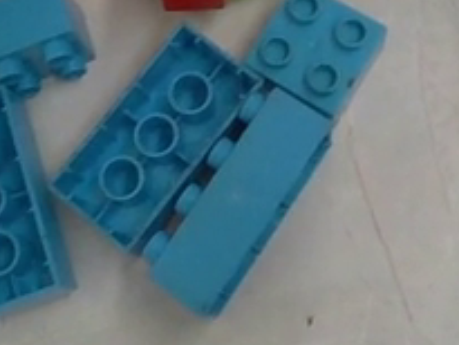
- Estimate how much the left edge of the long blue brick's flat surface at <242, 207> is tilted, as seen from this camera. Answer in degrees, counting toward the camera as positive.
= -4
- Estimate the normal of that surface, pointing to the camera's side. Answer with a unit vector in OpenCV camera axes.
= (-0.08, -0.15, -0.99)
